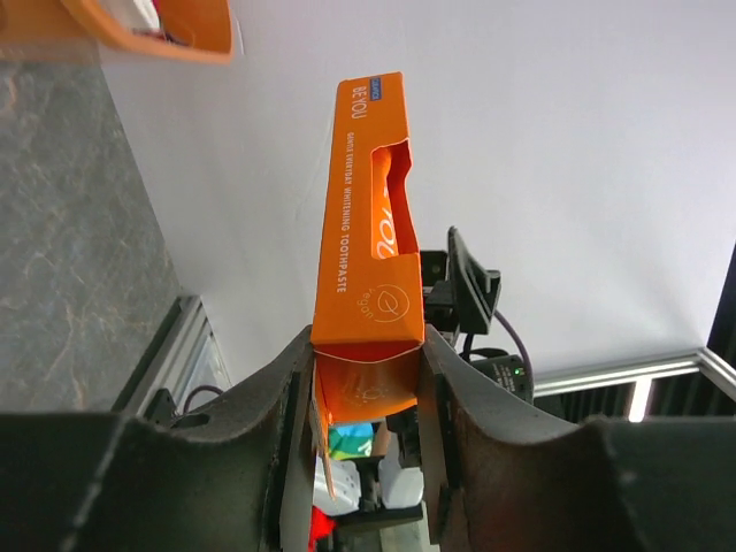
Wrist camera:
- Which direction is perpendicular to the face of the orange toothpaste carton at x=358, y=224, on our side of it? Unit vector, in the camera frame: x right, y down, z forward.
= (-0.15, -0.62, -0.77)
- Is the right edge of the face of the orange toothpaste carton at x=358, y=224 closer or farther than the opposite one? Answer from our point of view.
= Closer
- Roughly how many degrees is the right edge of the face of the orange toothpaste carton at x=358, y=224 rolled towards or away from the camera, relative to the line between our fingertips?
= Towards by 7 degrees
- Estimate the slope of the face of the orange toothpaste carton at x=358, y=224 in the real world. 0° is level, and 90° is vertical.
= 87 degrees
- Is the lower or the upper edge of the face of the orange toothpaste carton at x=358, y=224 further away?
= Upper
